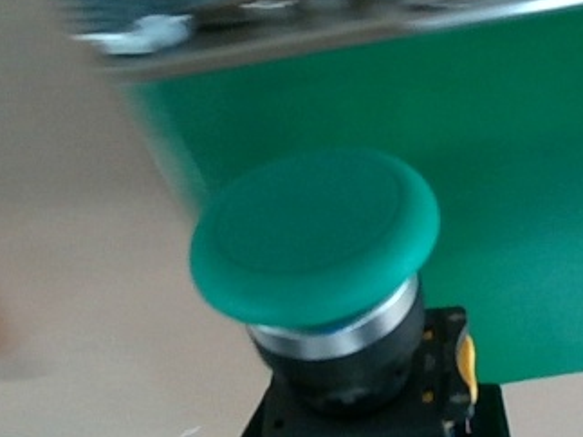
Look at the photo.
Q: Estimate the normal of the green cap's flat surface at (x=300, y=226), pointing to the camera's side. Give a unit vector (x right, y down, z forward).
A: [-0.23, -0.69, -0.69]
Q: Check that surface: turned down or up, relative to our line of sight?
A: Up.
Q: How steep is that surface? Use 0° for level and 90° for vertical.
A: 86°.
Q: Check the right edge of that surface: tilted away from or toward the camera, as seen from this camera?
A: Toward.
